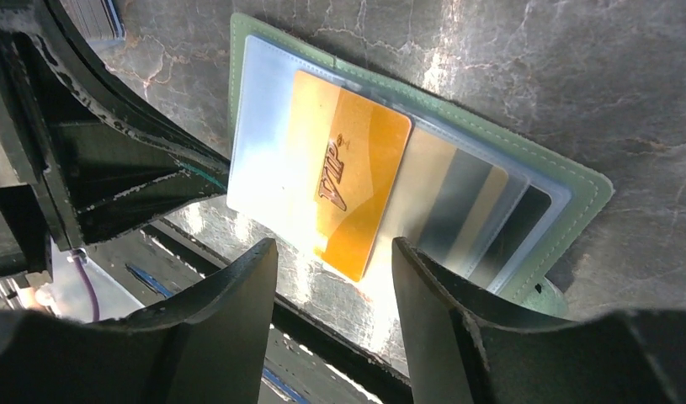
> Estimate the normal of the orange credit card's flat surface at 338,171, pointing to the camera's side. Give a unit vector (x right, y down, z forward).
x=-0.51, y=0.37, z=-0.78
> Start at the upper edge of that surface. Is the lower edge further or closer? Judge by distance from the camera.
further
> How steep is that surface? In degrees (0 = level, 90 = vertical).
4 degrees
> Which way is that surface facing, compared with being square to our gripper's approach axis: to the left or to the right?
left
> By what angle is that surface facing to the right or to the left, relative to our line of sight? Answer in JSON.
{"direction": "left", "degrees": 33}
